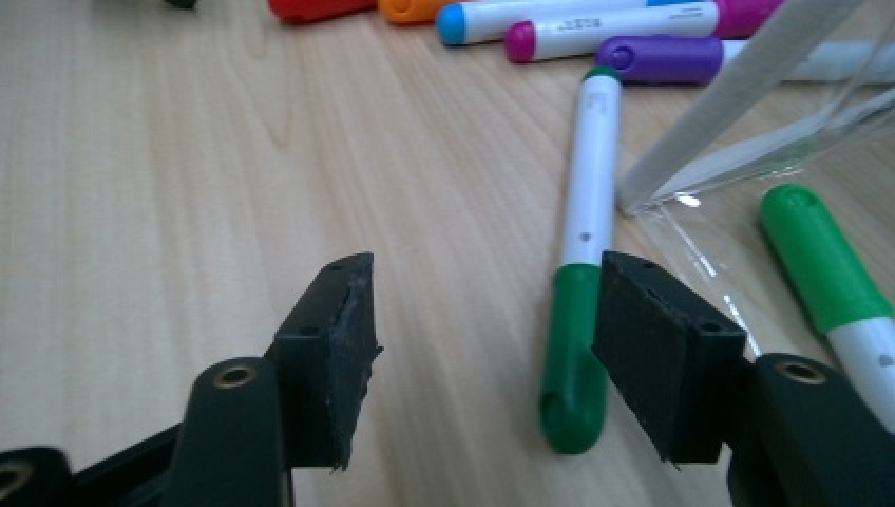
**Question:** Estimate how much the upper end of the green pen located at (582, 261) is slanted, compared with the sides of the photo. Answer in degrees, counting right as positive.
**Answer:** 6

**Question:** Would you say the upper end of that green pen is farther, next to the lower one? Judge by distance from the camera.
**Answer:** Yes

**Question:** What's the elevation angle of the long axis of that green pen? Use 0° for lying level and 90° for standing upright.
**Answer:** 1 degree

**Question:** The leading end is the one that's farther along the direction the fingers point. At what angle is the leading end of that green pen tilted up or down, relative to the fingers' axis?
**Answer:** 43 degrees up

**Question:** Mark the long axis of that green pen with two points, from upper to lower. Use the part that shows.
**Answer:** (602, 68) and (561, 452)

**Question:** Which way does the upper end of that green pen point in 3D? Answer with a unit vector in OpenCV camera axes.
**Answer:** (0.23, -0.85, 0.48)

